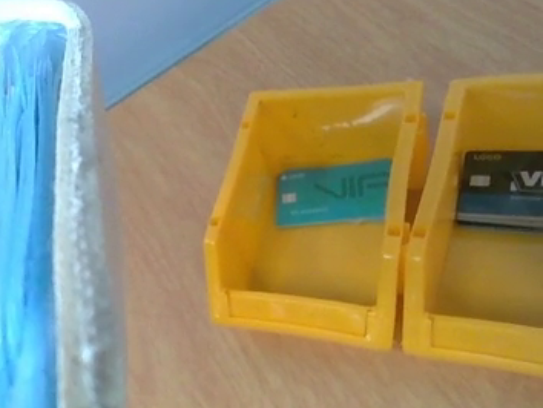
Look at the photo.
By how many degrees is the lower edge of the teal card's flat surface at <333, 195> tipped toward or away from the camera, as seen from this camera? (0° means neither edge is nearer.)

35 degrees toward

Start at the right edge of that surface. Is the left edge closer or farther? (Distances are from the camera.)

farther

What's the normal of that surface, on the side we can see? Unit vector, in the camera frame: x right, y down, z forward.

(-0.23, -0.55, -0.80)

